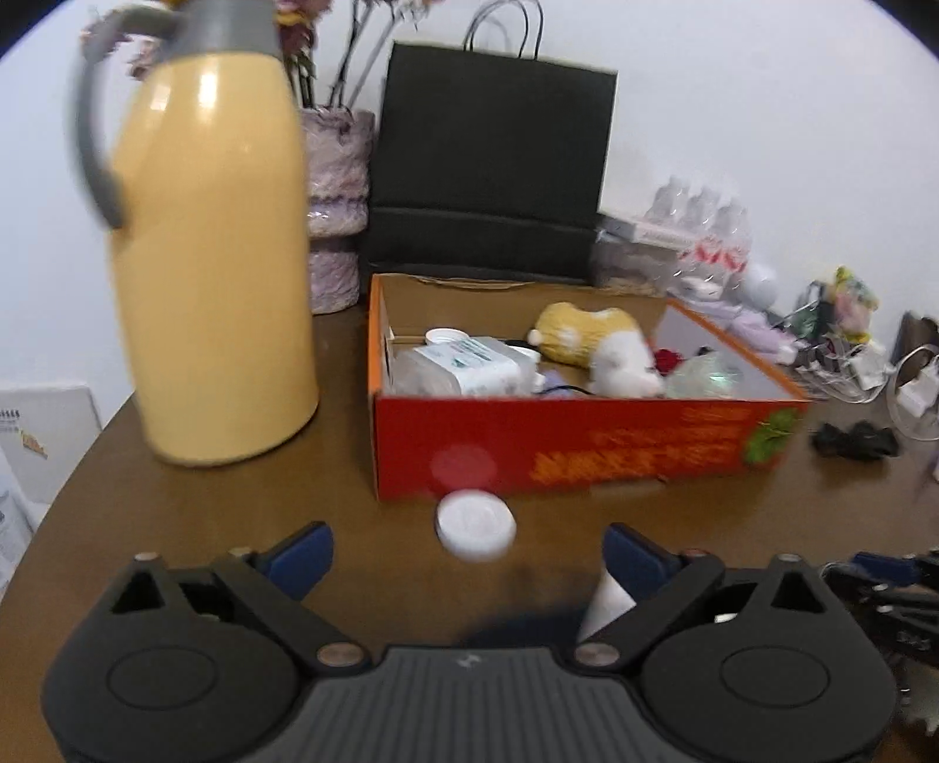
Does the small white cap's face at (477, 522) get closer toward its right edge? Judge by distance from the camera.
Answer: Nope.
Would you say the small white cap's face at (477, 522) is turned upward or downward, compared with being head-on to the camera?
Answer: Up.
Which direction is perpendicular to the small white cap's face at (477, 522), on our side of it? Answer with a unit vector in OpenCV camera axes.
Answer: [0.11, -0.85, -0.52]
